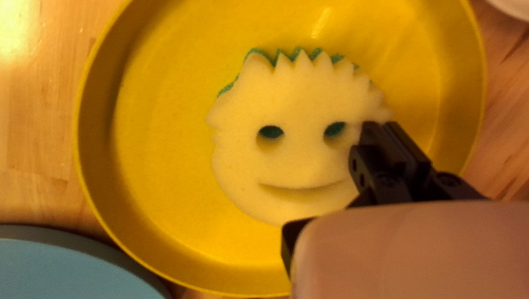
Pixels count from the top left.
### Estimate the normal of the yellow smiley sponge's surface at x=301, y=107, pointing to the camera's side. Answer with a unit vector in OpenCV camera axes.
[0.07, 0.42, -0.91]

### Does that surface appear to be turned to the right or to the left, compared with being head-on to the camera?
to the right

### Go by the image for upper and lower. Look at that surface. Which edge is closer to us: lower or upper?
the upper edge

